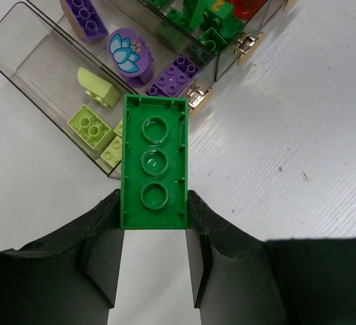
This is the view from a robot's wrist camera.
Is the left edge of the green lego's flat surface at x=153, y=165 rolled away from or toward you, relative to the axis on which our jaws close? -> Toward me.
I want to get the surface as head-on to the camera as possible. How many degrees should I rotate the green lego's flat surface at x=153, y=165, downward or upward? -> Turn it 10 deg downward.
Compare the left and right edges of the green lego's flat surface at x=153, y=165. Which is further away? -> The right edge.
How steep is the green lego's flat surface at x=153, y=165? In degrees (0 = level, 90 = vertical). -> 19 deg.
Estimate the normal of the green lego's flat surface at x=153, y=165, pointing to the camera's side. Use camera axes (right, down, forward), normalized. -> x=0.24, y=-0.18, z=-0.96
